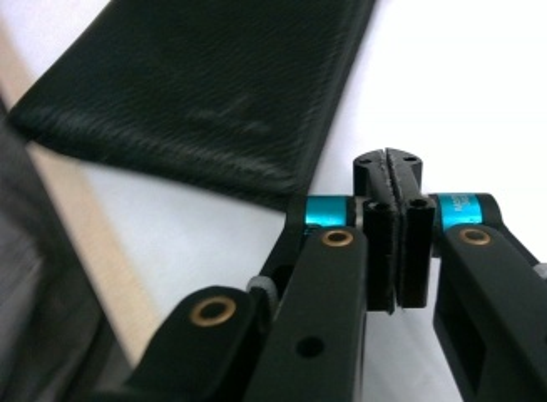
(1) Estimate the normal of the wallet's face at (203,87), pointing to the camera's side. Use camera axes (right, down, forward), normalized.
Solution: [-0.16, -0.42, -0.89]
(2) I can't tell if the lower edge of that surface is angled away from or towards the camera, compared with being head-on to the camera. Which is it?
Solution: Towards the camera.
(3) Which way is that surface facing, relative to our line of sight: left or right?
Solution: Left.
